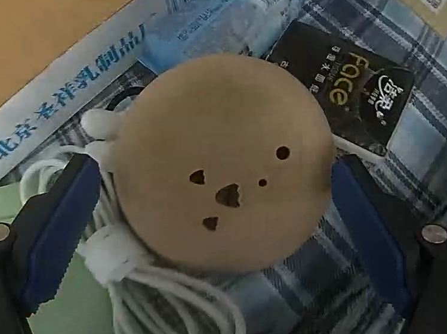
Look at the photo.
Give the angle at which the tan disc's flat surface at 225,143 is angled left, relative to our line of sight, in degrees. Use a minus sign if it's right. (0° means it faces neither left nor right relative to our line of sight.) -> 0
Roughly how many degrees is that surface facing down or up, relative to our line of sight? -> 4 deg down
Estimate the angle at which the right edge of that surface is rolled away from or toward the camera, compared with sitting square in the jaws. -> 2 deg toward
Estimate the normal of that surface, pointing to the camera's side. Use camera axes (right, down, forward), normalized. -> (0.00, 0.13, -0.99)
